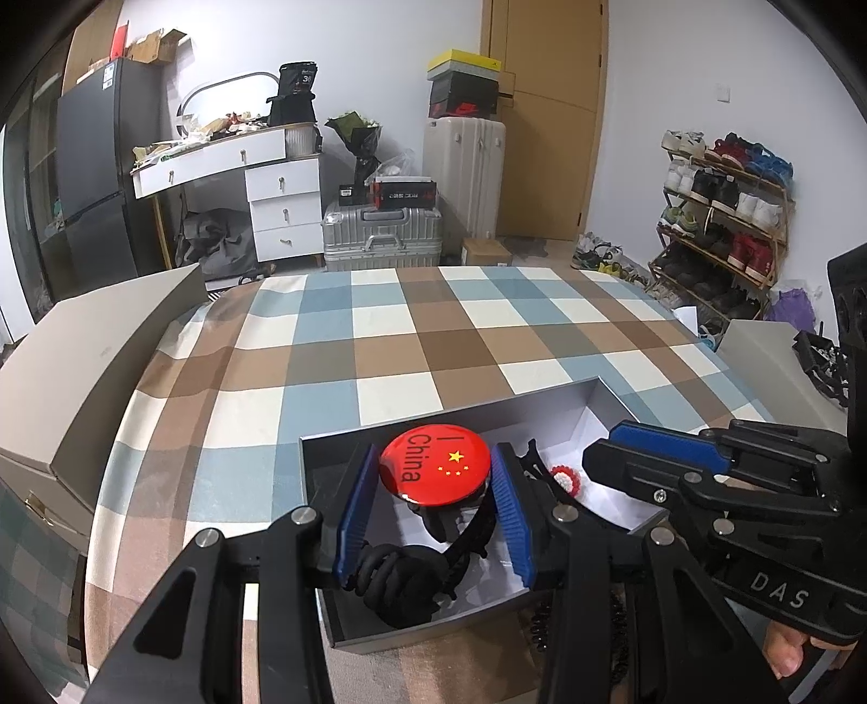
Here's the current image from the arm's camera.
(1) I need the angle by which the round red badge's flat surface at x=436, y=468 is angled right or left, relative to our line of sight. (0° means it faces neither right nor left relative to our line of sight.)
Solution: 5 degrees left
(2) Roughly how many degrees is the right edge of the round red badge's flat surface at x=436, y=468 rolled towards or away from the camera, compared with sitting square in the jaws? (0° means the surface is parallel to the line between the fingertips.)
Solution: 5 degrees towards
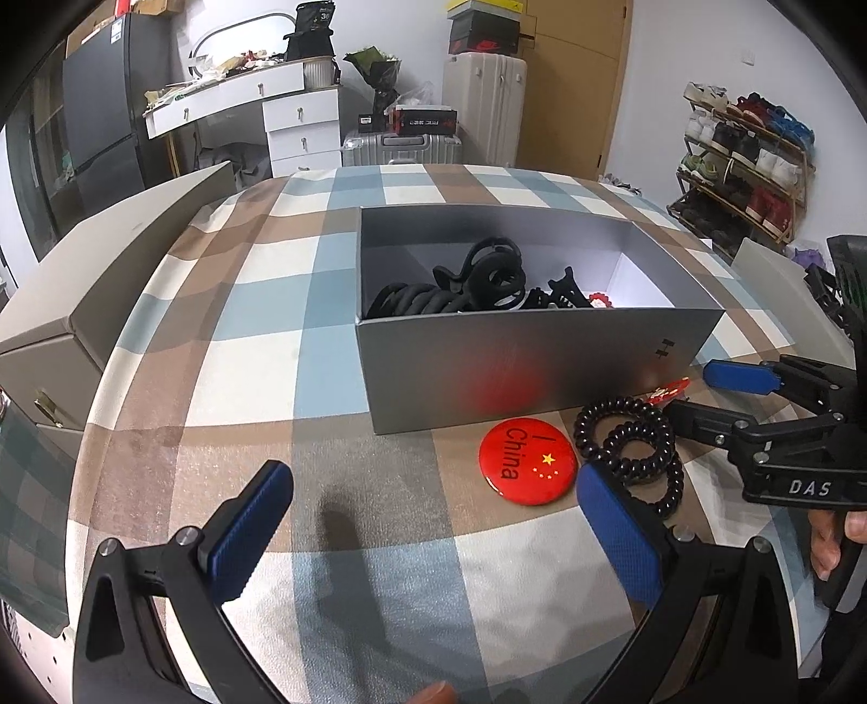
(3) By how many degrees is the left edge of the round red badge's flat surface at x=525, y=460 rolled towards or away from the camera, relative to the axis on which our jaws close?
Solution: 2 degrees away
